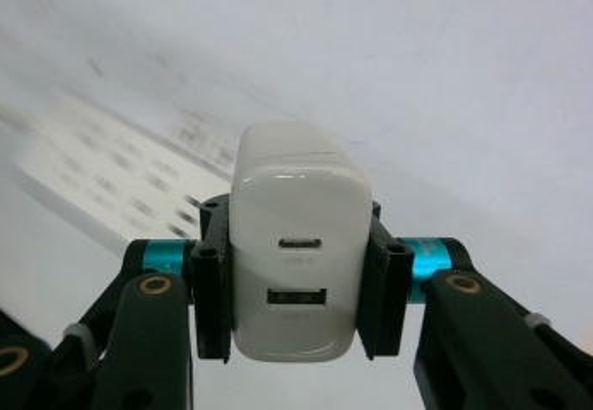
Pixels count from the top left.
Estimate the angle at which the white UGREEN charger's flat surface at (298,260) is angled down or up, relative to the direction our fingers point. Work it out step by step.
Normal (right, down, forward): [0.12, 0.34, -0.93]
Fingers: [-0.13, -0.31, 0.94]
Result: 2° down
